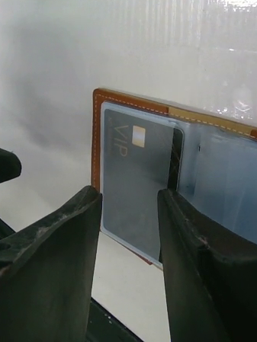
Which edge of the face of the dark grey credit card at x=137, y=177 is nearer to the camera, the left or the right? the right edge
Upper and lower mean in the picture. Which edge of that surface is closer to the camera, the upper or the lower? the upper edge
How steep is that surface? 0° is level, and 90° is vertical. 0°
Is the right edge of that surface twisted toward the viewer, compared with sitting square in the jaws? yes
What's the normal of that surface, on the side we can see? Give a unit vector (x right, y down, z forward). [-0.68, 0.29, -0.68]
